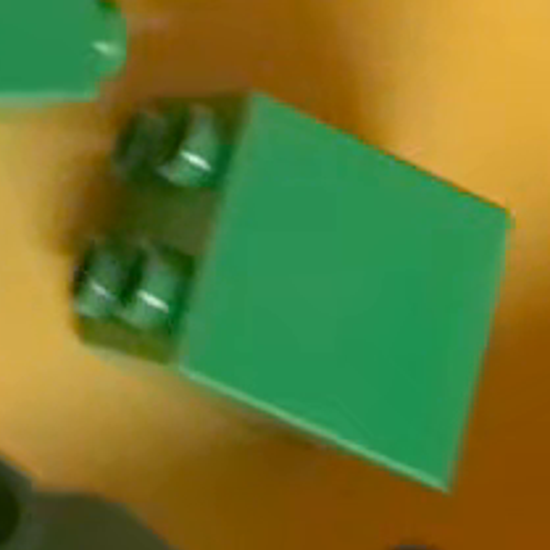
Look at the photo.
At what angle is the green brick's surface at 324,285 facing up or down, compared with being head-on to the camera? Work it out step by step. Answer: Normal (right, down, forward): x=0.42, y=0.05, z=-0.91
Result: Down by 3 degrees.
